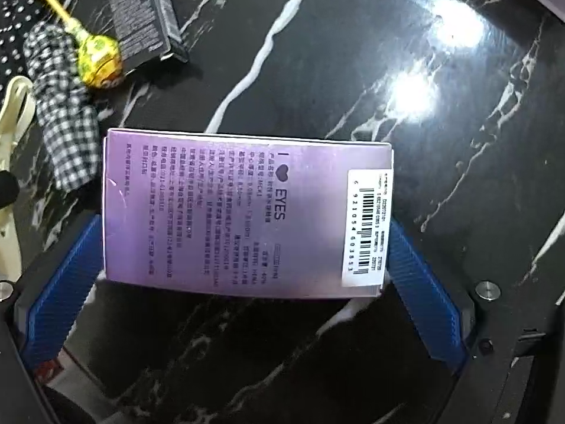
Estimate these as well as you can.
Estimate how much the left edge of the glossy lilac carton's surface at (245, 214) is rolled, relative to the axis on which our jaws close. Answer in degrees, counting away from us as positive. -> 2
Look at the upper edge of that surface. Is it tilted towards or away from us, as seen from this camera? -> towards
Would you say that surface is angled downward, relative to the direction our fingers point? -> no
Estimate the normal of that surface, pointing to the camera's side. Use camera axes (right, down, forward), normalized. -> [0.06, 0.19, -0.98]
